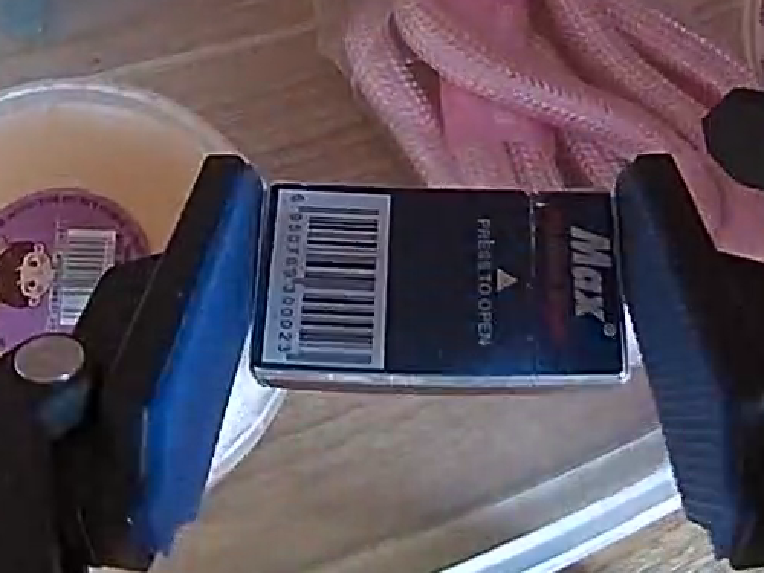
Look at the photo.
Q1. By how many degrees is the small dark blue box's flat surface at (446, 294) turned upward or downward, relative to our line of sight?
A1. 17 deg up

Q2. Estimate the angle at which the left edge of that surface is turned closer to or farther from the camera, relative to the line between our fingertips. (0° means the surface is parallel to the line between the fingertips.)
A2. 2 deg farther

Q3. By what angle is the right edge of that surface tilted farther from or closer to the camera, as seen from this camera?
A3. 1 deg closer

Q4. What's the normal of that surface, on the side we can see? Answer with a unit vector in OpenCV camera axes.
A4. (-0.08, -0.30, -0.95)

